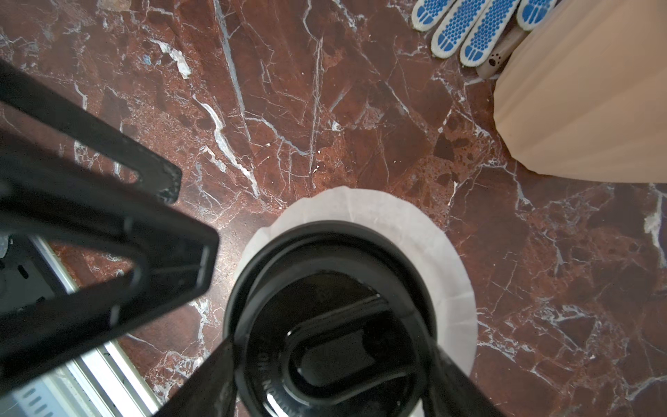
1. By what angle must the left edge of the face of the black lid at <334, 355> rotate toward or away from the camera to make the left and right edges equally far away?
turn it 2° away from the camera
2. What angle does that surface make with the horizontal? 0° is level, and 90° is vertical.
2°
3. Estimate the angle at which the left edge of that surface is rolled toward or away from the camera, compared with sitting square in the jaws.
0°
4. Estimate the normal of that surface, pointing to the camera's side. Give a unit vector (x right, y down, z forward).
[0.03, 0.04, -1.00]
